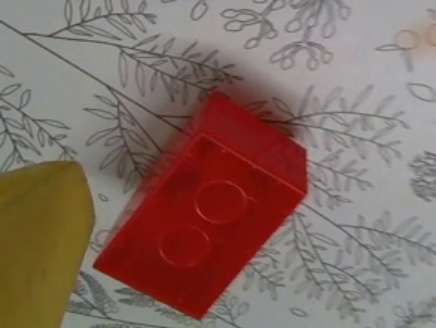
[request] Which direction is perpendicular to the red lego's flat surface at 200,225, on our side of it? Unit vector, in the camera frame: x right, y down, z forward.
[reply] x=-0.09, y=0.55, z=-0.83
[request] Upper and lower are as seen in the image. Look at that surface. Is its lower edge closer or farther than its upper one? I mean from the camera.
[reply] Farther.
